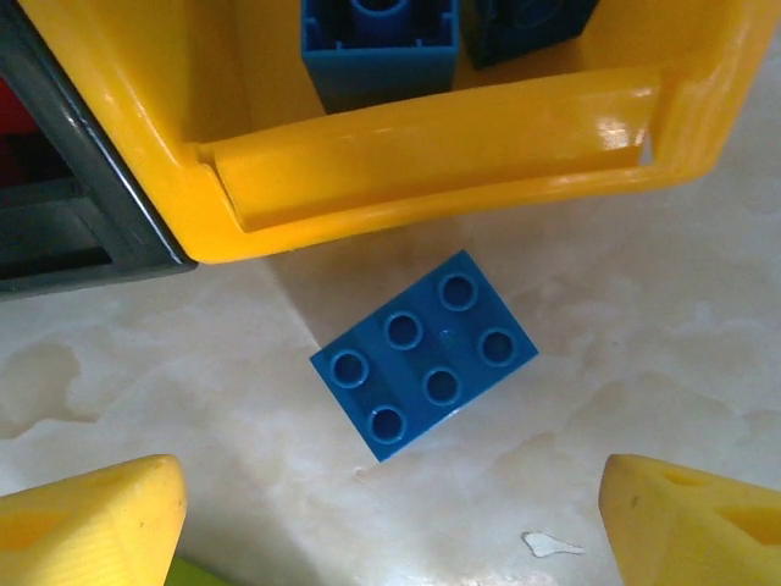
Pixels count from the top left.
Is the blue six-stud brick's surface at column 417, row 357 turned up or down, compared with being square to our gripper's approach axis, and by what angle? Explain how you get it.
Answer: Normal (right, down, forward): x=-0.05, y=-0.07, z=-1.00
Fingers: x=0.00, y=-0.43, z=0.91
Result: Up by 29°.
